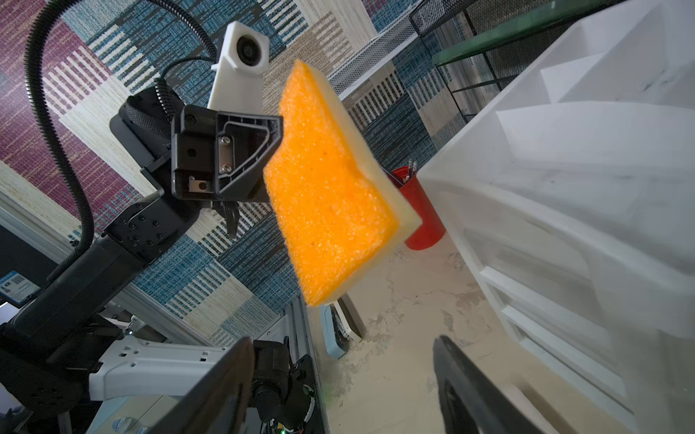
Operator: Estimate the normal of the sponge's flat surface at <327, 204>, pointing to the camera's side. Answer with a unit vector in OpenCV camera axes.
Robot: (-0.66, -0.11, -0.75)
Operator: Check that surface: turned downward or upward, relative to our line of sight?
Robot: Up.
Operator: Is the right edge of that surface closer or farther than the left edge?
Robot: Closer.
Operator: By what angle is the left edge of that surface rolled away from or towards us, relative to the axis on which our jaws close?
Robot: 42 deg away.
